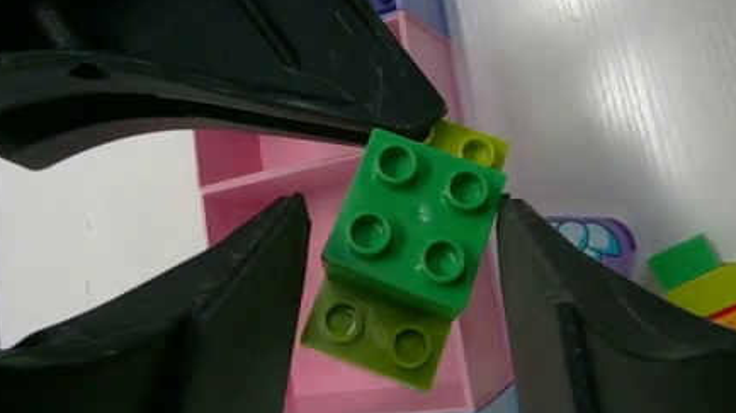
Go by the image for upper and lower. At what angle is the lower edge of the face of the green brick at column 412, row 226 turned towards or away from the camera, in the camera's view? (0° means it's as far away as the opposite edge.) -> towards the camera by 9 deg
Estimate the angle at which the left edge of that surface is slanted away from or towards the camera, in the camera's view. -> 0 deg
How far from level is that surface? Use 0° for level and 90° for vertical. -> 27 deg
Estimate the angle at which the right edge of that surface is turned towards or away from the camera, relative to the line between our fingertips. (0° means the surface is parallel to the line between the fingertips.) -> away from the camera by 1 deg
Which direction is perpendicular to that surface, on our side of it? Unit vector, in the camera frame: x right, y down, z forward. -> (-0.07, -0.19, -0.98)
